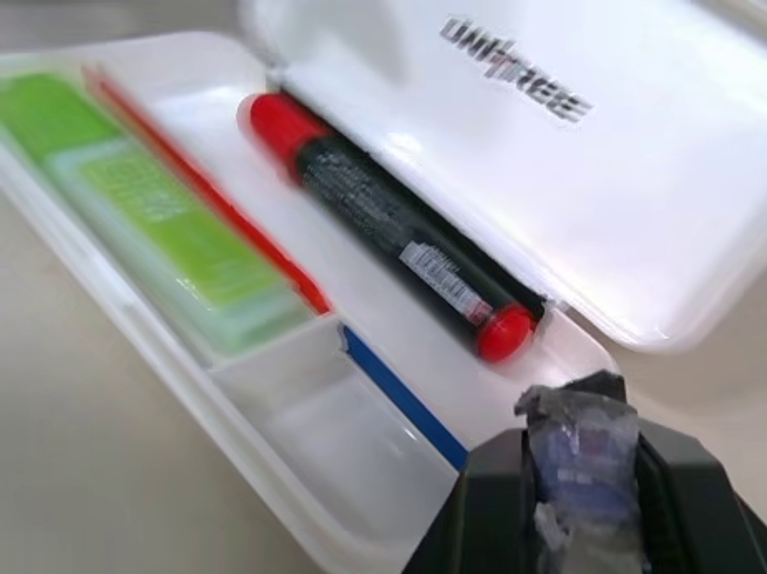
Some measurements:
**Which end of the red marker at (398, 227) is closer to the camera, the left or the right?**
the right end

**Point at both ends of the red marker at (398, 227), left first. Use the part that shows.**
(251, 96) and (525, 341)

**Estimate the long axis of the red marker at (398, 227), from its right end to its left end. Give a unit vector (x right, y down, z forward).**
x=-0.58, y=-0.56, z=0.58

